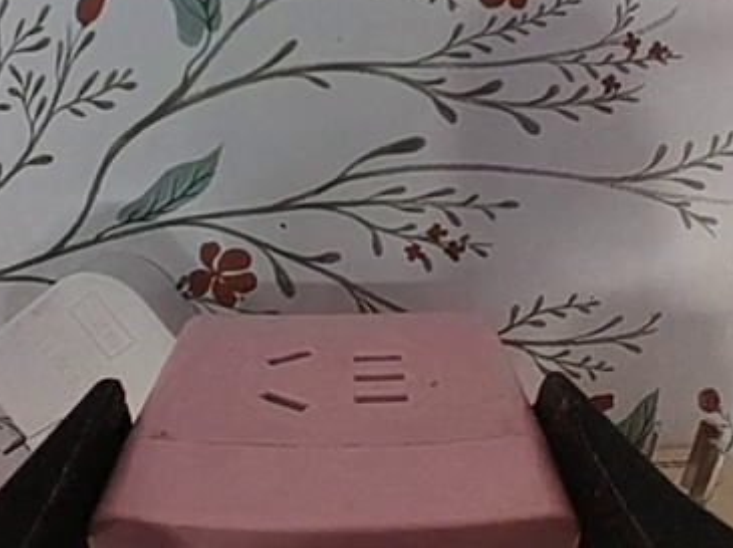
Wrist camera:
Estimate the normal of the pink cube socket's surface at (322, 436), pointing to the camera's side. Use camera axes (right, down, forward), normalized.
[-0.01, -0.92, -0.39]
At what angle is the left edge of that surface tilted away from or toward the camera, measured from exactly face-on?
away from the camera by 2°
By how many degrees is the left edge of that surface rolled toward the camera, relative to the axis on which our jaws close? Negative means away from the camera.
0
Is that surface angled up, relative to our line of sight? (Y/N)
Y
